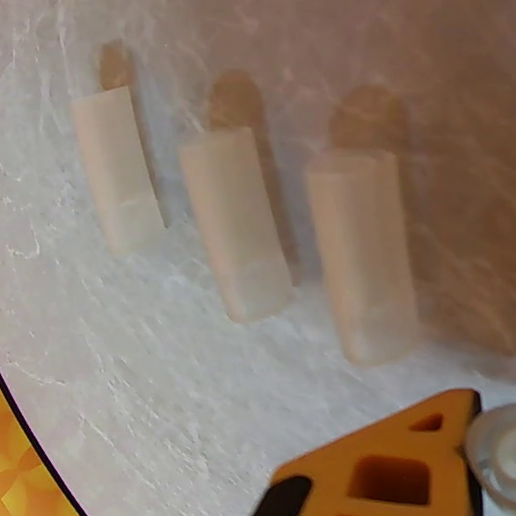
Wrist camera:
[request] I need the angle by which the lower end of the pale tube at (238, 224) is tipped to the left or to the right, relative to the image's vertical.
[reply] to the right by 15 degrees
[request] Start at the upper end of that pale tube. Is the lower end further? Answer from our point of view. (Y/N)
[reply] Y
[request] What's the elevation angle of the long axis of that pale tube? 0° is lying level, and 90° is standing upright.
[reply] 2 degrees
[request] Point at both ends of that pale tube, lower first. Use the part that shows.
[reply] (266, 317) and (215, 131)
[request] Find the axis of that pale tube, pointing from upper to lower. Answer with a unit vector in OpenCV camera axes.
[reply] [0.25, 0.89, 0.39]
